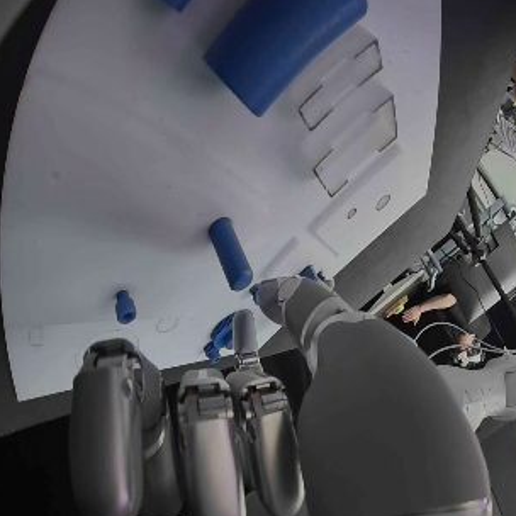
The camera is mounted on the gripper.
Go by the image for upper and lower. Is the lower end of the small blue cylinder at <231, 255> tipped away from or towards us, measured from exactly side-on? Towards
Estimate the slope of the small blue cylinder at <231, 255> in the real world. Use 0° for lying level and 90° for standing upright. 87°
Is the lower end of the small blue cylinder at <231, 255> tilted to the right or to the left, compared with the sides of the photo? Right
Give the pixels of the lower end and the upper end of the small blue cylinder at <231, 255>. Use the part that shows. <245, 288> and <217, 221>
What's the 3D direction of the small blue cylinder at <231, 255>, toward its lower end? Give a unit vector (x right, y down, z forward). (0.44, 0.76, -0.47)
